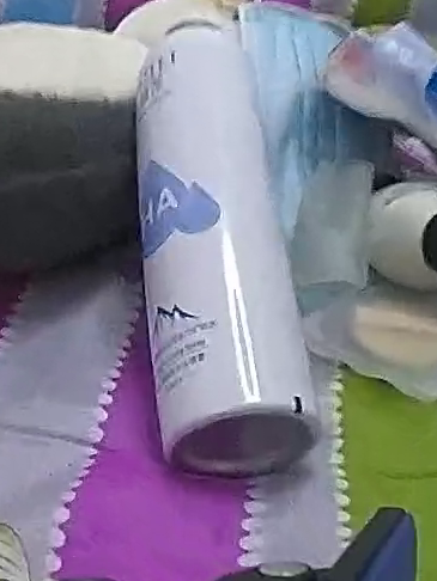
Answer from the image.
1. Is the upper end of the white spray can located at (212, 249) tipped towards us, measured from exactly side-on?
Nope.
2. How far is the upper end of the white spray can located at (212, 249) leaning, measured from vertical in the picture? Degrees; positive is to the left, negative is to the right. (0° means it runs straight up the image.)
7
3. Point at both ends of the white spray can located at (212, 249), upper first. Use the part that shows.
(192, 21) and (247, 475)
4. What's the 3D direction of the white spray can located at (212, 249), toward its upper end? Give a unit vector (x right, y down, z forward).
x=-0.11, y=-0.81, z=0.57
